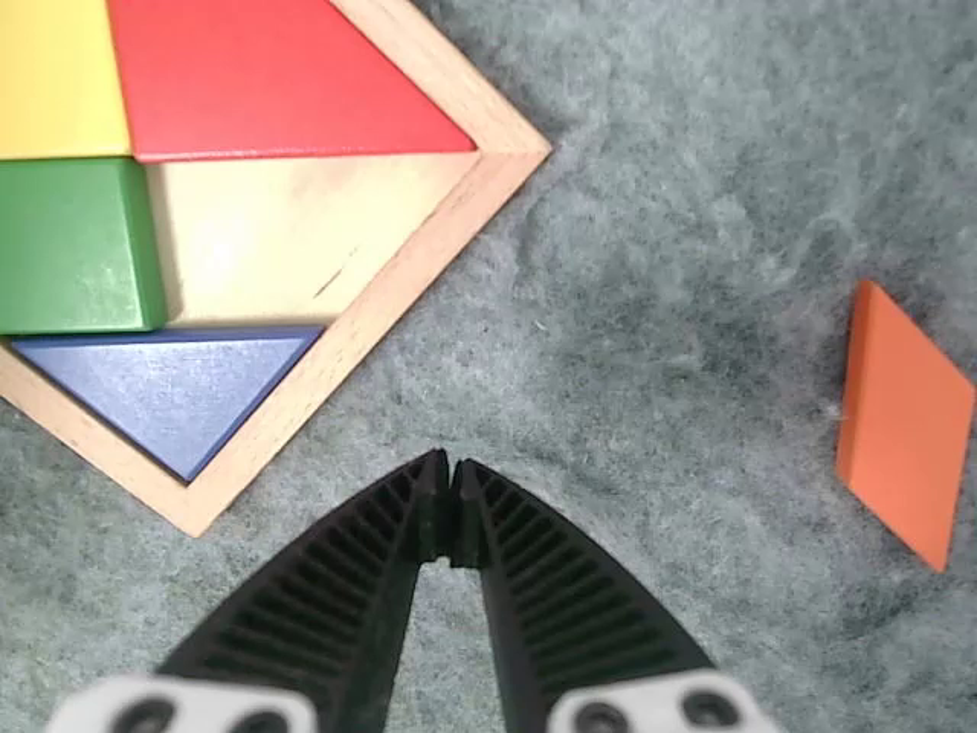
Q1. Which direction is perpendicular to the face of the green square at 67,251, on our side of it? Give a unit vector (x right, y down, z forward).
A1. (-0.02, 0.25, -0.97)

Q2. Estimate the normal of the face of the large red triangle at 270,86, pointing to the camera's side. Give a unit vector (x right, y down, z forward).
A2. (-0.02, 0.26, -0.96)

